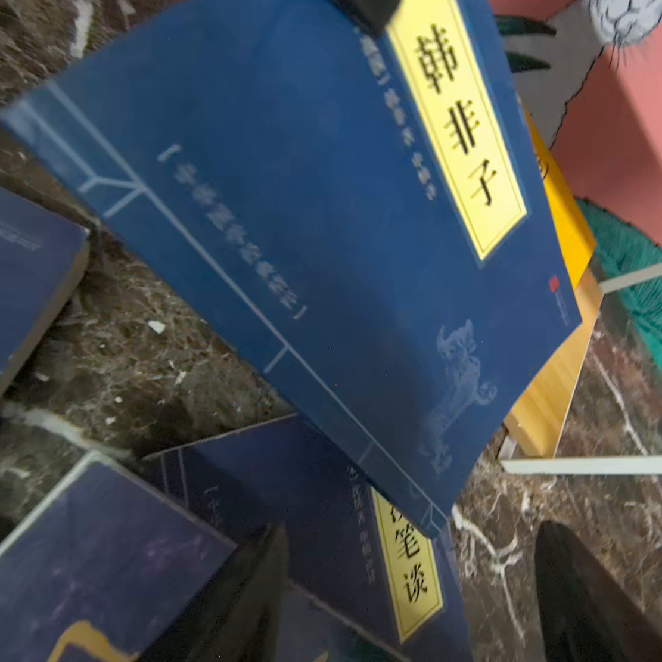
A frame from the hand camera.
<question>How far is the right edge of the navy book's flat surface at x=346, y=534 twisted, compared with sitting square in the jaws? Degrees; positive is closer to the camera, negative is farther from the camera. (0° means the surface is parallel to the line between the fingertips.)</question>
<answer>-41</answer>
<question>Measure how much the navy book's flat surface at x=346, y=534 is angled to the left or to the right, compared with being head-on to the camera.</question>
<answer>Right by 34°.</answer>
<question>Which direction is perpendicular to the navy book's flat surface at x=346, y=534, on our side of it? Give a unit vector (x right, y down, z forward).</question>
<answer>x=0.52, y=-0.21, z=-0.83</answer>
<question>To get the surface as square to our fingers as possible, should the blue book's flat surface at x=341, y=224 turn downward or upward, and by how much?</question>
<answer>Turn it down by 19°.</answer>
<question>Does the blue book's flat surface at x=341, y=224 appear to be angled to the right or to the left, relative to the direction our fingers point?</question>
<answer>Right.</answer>
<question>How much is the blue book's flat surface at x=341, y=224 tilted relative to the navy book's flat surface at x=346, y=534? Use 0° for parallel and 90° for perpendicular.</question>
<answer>20°.</answer>
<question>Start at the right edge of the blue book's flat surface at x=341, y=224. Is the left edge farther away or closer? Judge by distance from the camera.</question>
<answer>Closer.</answer>
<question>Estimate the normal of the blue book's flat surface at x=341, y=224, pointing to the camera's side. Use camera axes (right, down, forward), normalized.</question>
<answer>x=0.46, y=0.14, z=-0.87</answer>
